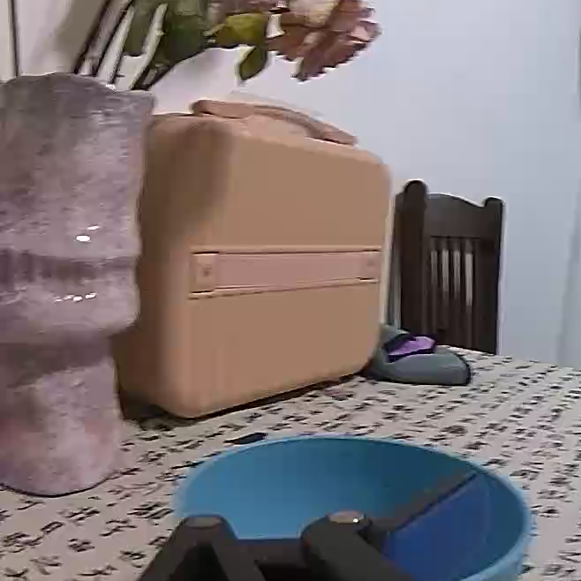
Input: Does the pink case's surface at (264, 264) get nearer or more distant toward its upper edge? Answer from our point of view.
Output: nearer
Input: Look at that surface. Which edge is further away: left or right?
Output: right
